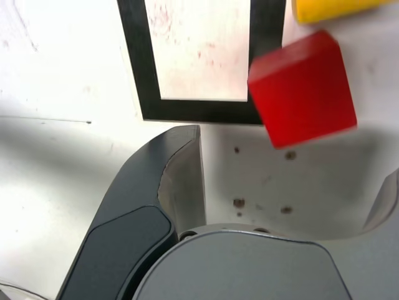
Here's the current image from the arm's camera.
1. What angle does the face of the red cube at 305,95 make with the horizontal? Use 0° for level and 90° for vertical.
1°
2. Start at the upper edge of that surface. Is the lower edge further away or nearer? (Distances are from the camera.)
further away
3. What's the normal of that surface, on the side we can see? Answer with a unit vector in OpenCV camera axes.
x=-0.27, y=0.54, z=-0.80
